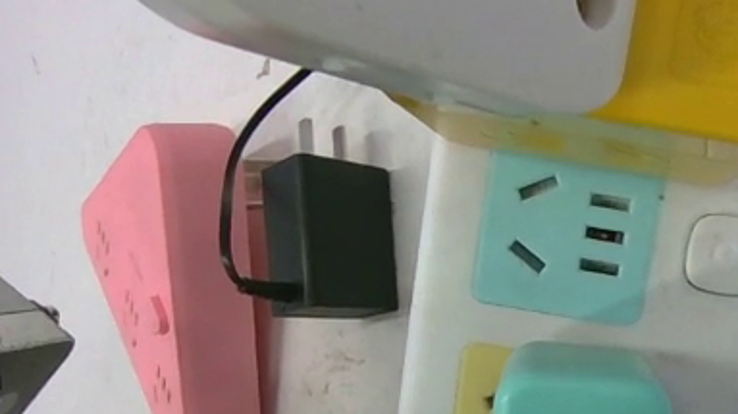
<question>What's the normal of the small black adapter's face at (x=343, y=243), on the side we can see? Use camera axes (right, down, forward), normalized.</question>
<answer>x=0.55, y=-0.21, z=-0.81</answer>
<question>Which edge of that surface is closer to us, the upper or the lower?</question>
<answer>The lower edge.</answer>
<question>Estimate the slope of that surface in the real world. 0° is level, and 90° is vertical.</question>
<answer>88 degrees.</answer>
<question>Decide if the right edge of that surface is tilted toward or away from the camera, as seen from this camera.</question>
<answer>Away from the camera.</answer>
